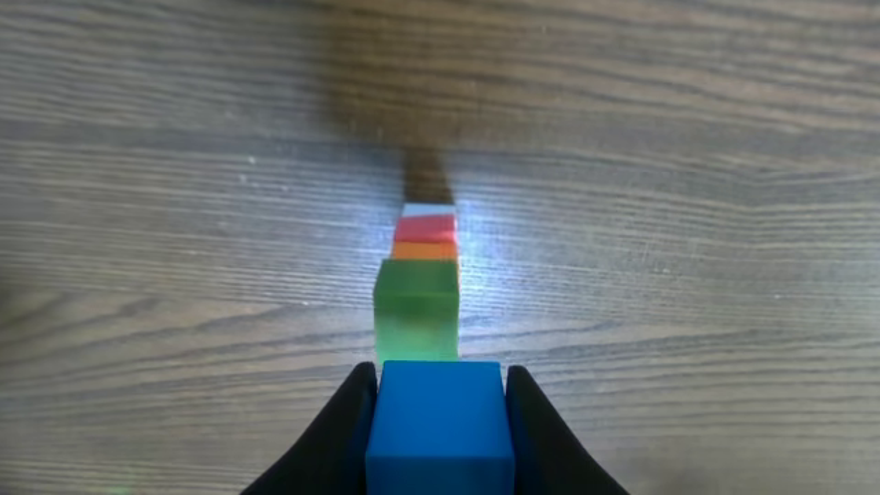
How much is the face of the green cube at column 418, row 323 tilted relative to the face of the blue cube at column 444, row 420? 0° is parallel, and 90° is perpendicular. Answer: 78°
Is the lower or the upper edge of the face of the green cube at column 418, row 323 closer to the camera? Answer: the upper edge
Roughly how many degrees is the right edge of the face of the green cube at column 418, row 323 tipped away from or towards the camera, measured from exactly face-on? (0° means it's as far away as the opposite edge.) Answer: 3° towards the camera
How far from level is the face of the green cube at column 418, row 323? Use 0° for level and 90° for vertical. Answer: 4°
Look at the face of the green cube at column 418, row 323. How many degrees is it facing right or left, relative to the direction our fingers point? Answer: 0°
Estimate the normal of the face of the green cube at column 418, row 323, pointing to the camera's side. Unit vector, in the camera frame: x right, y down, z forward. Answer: x=-0.01, y=0.27, z=-0.96
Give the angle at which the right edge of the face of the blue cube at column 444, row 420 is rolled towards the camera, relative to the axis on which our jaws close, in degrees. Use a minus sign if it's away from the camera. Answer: 0
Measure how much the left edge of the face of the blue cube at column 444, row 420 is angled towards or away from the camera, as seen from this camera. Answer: 2° towards the camera
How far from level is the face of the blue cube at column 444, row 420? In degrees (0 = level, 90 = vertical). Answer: 81°
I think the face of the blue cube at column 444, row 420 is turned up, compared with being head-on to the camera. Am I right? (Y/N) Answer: Y
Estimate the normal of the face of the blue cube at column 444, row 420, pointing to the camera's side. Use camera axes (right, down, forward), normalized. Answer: x=0.01, y=-0.88, z=-0.47
